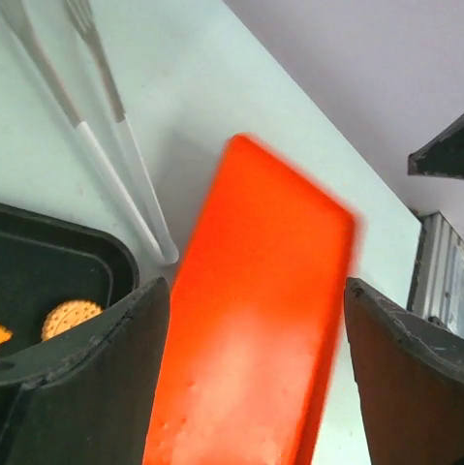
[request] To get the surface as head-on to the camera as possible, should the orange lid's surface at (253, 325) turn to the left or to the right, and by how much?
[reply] Turn it 38° to the left
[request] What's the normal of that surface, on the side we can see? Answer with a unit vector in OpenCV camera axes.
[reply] x=0.57, y=-0.13, z=-0.81
